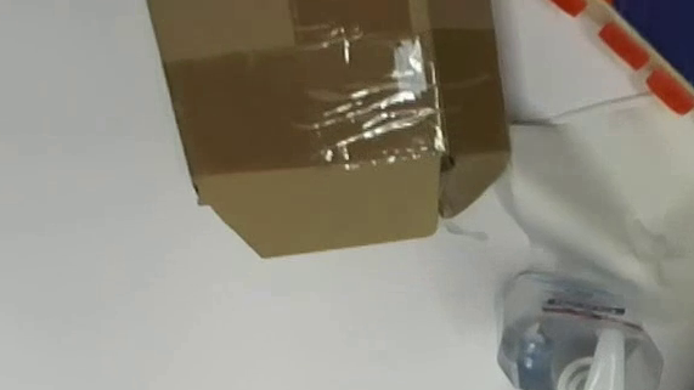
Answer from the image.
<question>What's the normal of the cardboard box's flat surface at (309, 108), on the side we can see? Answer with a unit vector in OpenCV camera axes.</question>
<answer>[-0.22, 0.08, -0.97]</answer>
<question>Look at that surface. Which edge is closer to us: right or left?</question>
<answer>Right.</answer>
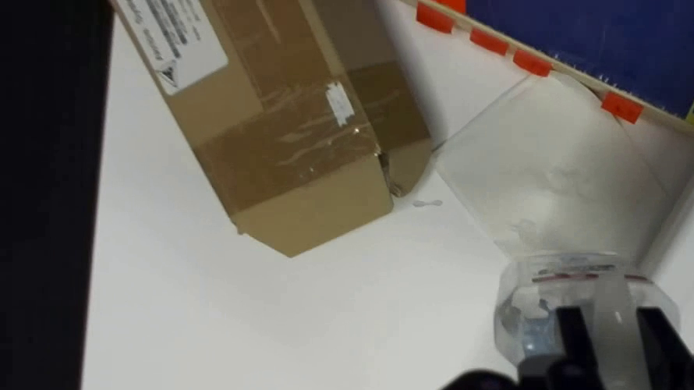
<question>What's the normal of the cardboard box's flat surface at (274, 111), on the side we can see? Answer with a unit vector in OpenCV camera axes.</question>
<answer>[-0.36, 0.13, -0.92]</answer>
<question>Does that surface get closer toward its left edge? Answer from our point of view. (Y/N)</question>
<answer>N</answer>
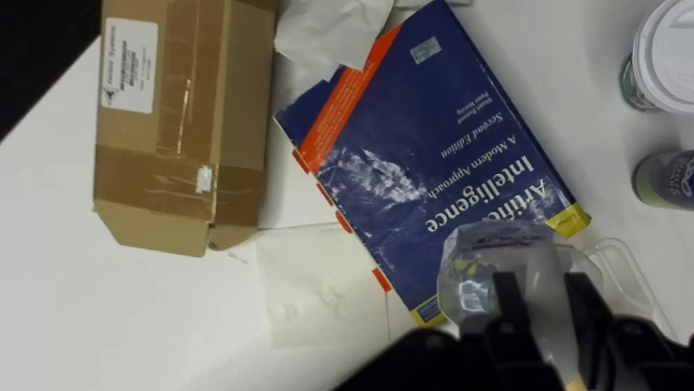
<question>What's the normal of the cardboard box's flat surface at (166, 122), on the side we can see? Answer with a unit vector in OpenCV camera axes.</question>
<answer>[-0.30, 0.02, -0.95]</answer>
